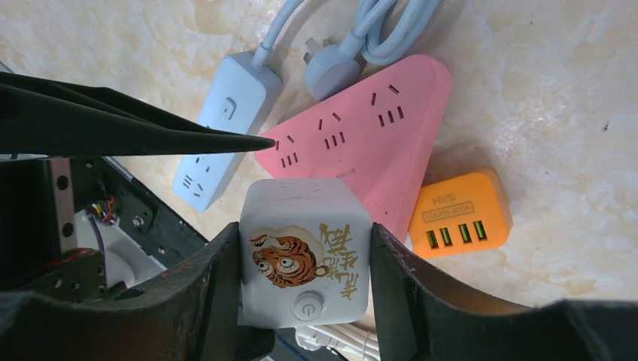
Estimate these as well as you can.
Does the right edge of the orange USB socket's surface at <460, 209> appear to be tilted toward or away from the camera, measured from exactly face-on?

Toward.

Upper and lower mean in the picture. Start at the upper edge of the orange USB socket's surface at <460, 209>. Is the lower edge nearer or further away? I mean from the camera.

Further away.

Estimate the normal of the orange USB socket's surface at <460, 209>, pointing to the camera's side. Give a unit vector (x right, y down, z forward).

x=-0.55, y=0.17, z=-0.82

